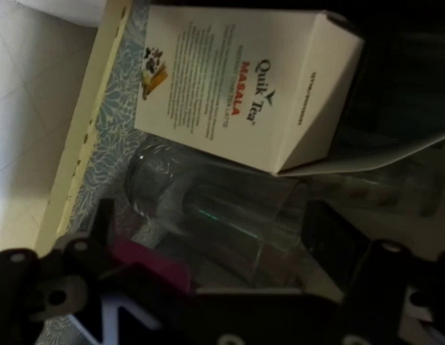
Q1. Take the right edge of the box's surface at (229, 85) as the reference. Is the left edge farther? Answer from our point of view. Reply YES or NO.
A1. YES

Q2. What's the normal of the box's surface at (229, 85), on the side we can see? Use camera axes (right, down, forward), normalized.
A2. (-0.50, 0.17, -0.85)

